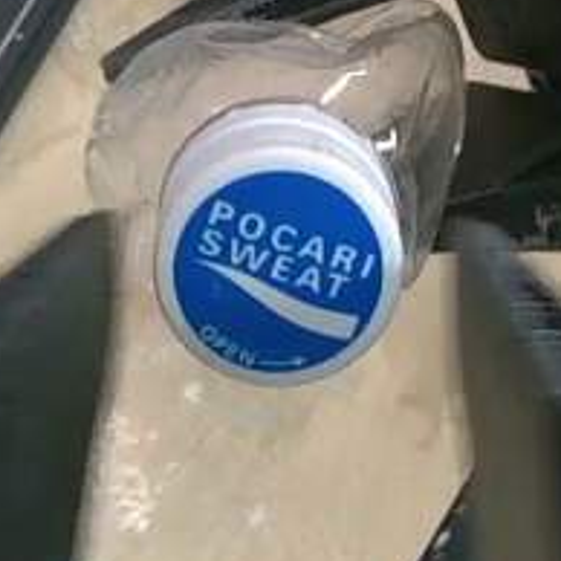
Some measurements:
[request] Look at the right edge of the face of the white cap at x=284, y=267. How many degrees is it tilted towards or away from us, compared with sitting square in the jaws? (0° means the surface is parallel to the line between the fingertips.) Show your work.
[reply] Normal (right, down, forward): (-0.01, 0.34, -0.94)
Line between the fingertips: (1.00, 0.01, -0.04)
Result: away by 1 degree
